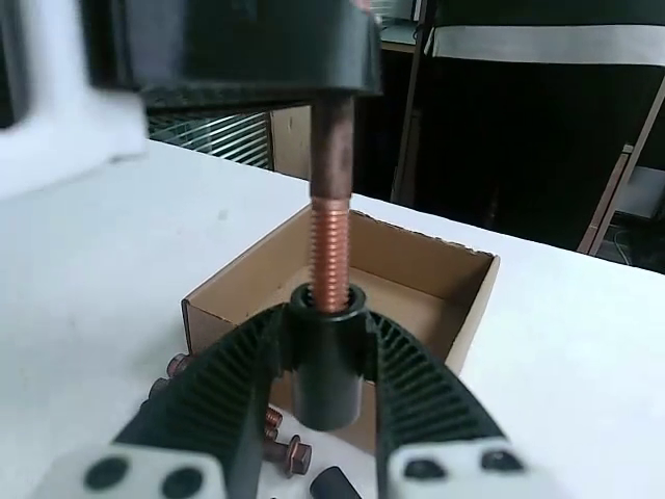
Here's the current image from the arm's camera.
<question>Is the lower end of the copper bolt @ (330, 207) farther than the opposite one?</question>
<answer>Yes.</answer>
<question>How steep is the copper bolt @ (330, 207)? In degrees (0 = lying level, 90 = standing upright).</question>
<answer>77 deg.</answer>
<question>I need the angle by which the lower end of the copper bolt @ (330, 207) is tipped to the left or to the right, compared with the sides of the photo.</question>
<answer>Left by 1 deg.</answer>
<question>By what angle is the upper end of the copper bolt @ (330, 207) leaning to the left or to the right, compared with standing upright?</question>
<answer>Left by 2 deg.</answer>
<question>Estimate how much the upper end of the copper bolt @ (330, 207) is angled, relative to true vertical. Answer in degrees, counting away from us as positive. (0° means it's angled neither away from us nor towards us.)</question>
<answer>12</answer>
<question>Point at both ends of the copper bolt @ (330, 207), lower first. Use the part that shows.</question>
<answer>(329, 312) and (331, 96)</answer>
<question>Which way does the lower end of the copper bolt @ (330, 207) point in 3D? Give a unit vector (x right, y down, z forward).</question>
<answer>x=-0.01, y=0.94, z=0.34</answer>
